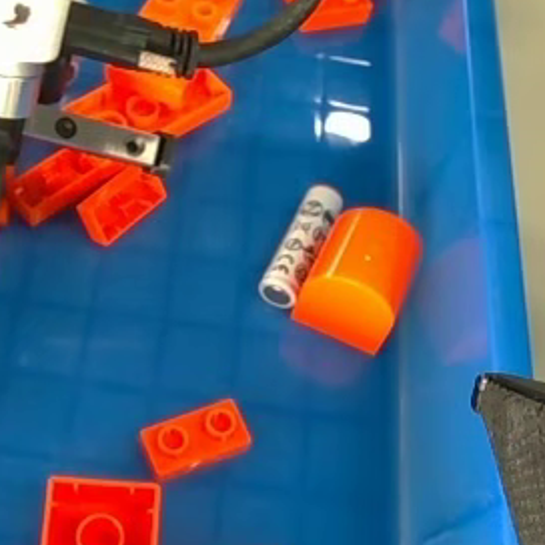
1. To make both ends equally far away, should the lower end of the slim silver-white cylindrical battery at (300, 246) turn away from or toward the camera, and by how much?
turn it 35 deg away from the camera
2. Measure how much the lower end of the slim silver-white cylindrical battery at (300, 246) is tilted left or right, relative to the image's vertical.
28 deg left
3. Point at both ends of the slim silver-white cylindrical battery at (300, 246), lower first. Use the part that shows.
(269, 303) and (331, 188)
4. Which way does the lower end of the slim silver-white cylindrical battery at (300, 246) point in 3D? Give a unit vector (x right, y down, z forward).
(-0.40, 0.74, -0.54)
